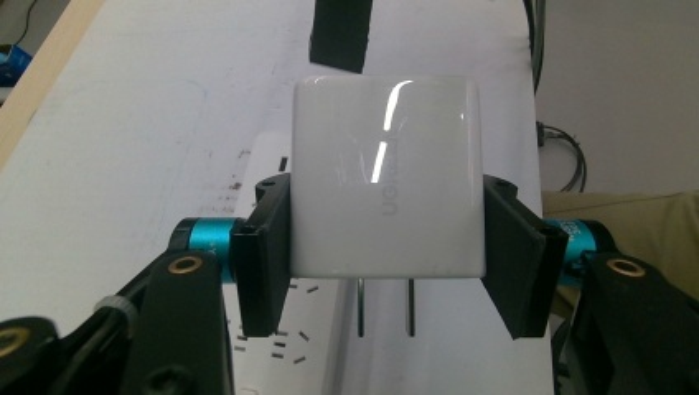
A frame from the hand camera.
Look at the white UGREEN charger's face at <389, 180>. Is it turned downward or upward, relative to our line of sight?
Up.

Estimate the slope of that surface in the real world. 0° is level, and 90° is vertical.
19 degrees.

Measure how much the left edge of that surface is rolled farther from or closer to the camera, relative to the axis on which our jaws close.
2 degrees farther.

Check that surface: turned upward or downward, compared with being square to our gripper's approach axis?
Up.

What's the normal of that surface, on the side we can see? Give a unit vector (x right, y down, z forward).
[-0.04, -0.12, -0.99]

